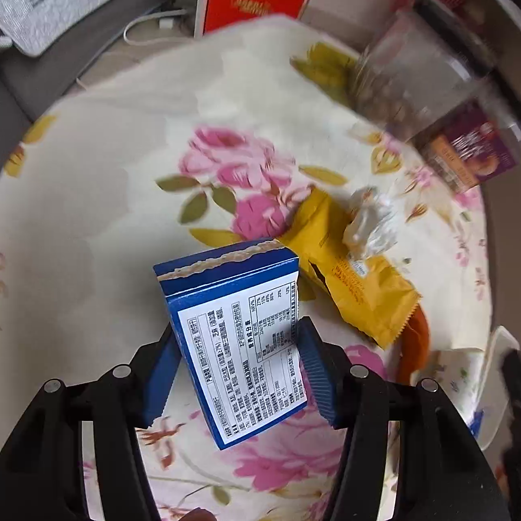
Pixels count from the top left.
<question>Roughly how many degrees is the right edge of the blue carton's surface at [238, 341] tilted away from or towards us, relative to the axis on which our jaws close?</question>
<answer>25 deg away.</answer>
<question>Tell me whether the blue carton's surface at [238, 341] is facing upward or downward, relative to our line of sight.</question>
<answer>Down.</answer>
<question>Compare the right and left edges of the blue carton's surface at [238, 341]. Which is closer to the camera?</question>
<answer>Left.</answer>
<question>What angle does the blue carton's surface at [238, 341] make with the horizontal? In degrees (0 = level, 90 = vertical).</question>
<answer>23 deg.</answer>
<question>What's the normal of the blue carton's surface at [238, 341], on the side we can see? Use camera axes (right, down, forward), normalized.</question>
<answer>x=0.51, y=0.12, z=-0.85</answer>
